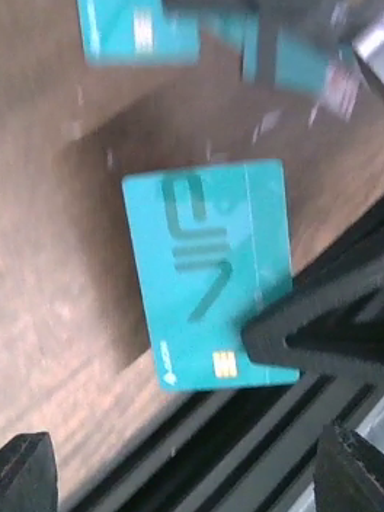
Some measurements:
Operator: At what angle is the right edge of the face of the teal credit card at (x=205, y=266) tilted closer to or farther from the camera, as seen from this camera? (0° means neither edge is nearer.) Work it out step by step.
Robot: Normal (right, down, forward): x=-0.04, y=0.36, z=-0.93
Result: closer by 1°
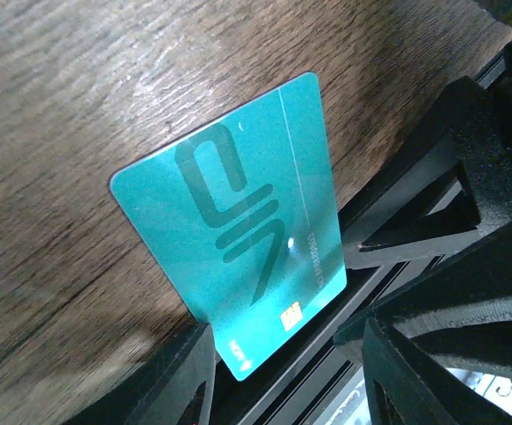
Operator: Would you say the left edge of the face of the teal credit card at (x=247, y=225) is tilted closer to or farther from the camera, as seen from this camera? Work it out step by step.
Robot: Normal (right, down, forward): x=0.58, y=0.39, z=-0.72
Result: closer
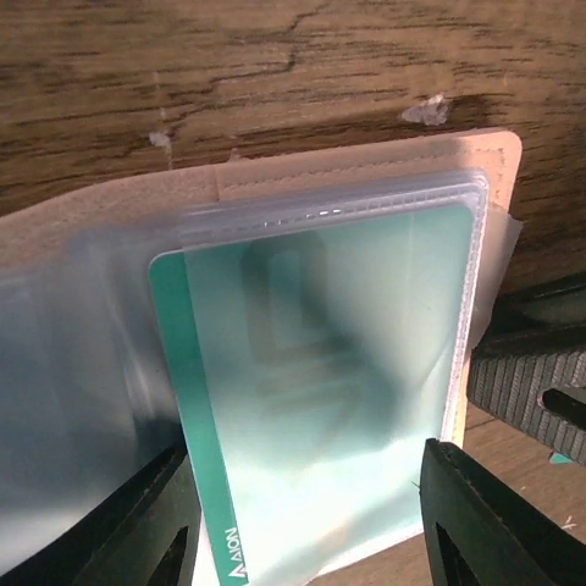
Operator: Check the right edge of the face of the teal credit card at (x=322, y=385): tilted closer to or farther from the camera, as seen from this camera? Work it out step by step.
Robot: Normal (right, down, forward): x=0.34, y=0.43, z=-0.84
Result: farther
